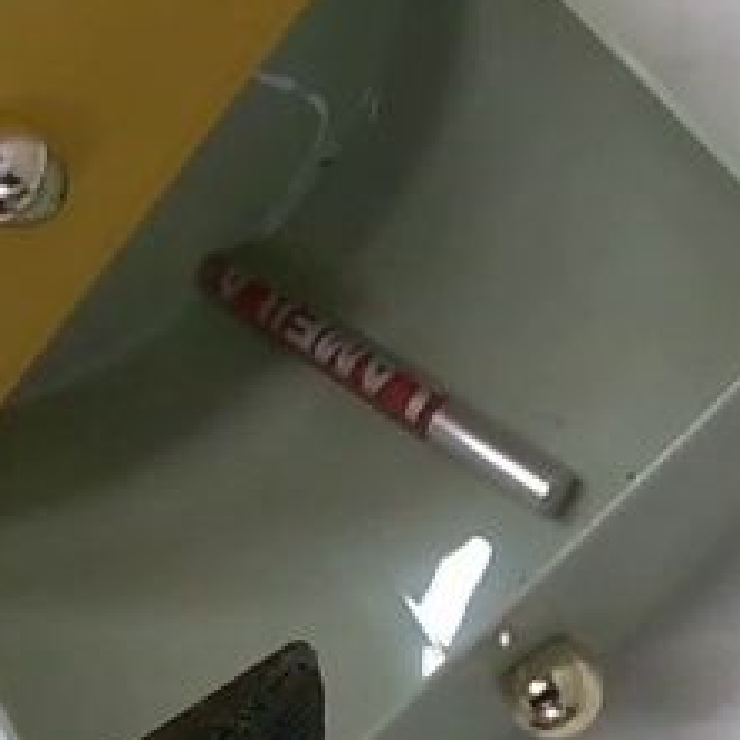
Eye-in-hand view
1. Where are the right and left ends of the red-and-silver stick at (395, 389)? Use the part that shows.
(574, 503) and (205, 269)
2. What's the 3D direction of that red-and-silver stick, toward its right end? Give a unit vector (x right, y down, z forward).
(0.70, 0.44, -0.57)
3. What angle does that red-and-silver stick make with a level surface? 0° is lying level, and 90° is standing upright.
5 degrees.
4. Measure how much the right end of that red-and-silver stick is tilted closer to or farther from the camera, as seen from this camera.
34 degrees closer.
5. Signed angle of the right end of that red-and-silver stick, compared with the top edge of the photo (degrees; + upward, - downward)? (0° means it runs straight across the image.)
-32
